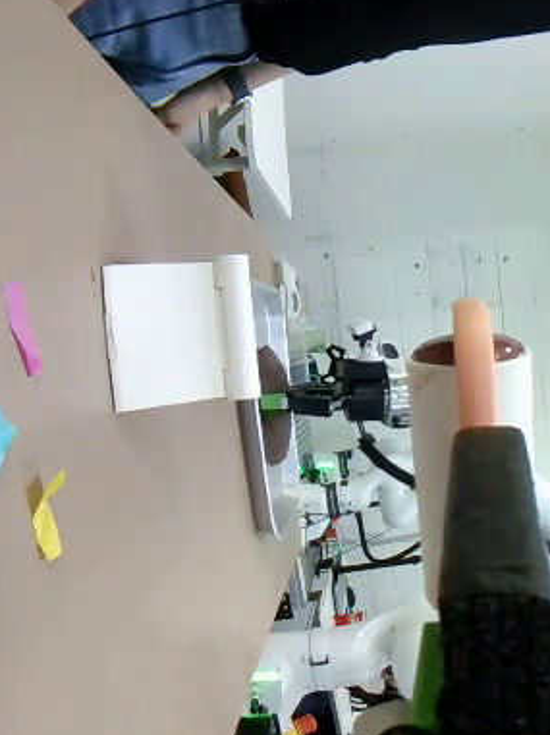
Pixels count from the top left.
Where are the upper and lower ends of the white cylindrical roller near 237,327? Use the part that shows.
231,254 and 245,399
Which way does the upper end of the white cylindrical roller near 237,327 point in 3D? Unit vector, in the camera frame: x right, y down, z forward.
x=-0.11, y=-0.99, z=-0.02
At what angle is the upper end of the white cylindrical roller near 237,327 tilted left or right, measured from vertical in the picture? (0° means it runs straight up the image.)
left by 6°
